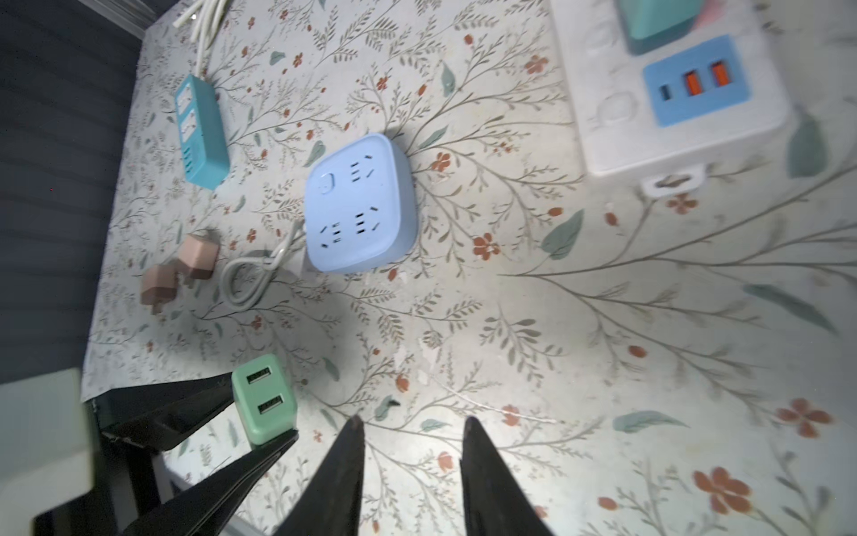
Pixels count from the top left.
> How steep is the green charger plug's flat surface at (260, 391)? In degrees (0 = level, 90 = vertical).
59°
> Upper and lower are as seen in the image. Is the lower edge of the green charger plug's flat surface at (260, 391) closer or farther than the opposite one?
Closer
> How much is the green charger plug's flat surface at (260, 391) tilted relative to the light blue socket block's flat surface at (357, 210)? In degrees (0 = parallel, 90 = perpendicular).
59°
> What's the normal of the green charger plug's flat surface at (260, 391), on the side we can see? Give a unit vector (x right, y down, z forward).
[0.37, -0.62, -0.69]
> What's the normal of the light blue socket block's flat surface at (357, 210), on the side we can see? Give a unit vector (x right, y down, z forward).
[-0.44, -0.12, -0.89]
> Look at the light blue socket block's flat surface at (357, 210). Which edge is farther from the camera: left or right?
The left edge
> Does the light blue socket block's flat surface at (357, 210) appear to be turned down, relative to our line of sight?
No
